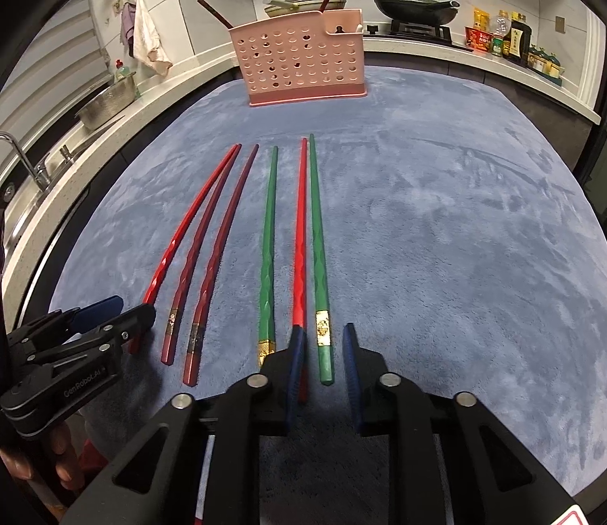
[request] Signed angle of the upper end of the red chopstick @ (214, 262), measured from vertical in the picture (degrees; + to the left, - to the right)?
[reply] -16
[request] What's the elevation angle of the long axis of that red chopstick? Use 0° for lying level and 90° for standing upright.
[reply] 1 degree
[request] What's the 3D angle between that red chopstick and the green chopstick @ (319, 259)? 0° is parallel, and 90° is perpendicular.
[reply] 5 degrees
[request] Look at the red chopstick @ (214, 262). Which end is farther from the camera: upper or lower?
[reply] upper
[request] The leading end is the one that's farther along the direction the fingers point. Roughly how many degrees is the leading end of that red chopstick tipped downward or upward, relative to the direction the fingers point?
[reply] 44 degrees up
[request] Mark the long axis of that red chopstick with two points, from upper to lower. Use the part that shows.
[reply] (257, 144) and (189, 385)
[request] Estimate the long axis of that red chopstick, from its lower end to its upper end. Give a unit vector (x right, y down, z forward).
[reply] [0.07, -0.84, 0.54]
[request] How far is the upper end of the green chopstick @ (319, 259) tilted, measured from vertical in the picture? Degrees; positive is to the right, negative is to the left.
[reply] -3
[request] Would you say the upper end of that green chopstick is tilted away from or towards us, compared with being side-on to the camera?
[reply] away
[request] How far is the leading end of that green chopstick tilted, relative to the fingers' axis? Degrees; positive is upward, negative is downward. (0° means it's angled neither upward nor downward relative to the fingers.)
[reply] 43
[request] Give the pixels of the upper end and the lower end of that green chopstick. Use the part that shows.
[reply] (312, 134) and (327, 385)
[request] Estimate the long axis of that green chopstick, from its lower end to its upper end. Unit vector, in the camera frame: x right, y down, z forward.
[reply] [-0.02, -0.83, 0.56]
